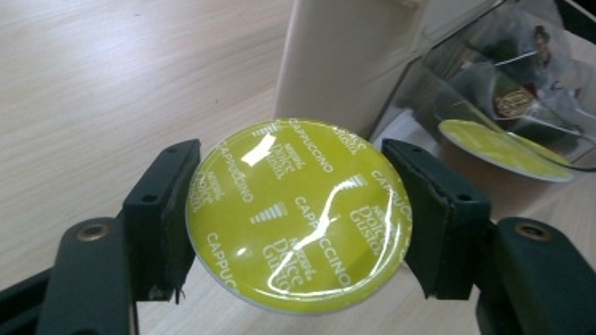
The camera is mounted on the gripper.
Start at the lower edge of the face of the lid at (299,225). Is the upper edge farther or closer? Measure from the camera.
Farther
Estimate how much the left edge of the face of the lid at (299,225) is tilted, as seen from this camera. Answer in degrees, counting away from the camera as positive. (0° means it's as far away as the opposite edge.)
-2
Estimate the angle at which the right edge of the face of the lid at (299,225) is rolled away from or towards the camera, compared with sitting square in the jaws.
4° towards
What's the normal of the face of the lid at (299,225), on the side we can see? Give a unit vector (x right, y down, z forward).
[0.03, -0.52, -0.86]
